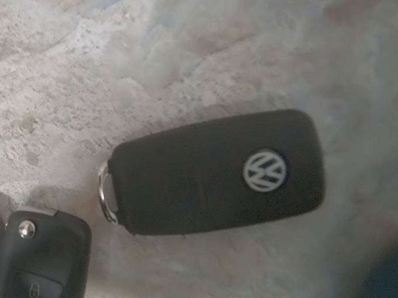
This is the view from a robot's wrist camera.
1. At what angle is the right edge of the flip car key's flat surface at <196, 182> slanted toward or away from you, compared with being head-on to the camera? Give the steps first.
Normal (right, down, forward): x=0.19, y=0.03, z=-0.98
Result: Away by 11°
